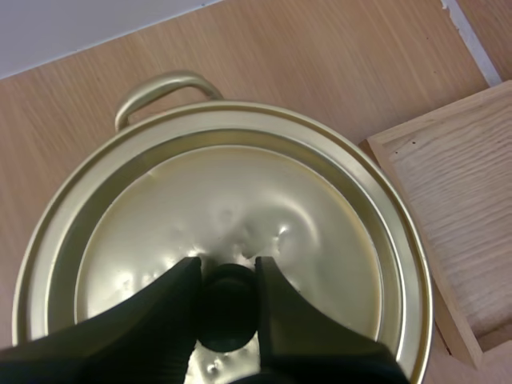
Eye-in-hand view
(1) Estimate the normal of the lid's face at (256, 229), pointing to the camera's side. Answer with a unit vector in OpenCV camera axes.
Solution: [0.05, -0.07, -1.00]
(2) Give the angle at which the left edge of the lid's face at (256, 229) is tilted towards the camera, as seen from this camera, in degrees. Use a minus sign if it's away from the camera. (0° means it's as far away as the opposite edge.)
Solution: 3
